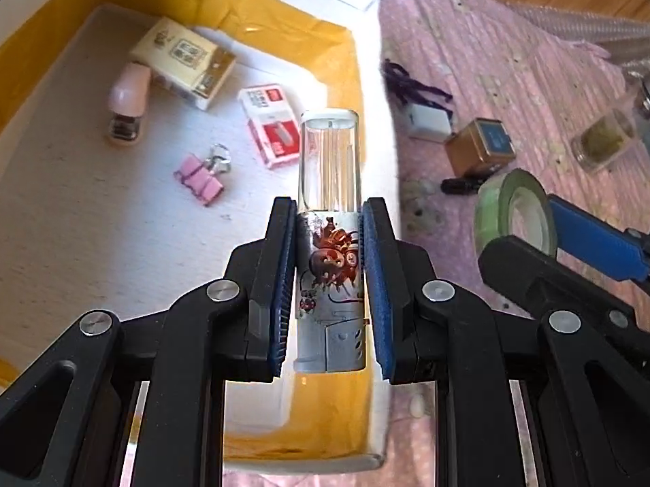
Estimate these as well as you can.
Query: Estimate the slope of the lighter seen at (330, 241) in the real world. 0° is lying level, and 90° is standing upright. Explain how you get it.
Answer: Ends: lower (331, 373); upper (328, 109)
Axis, upper to lower (right, down, forward): (0.01, 0.98, -0.21)
Up: (0.42, -0.31, -0.86)
Result: 7 deg.
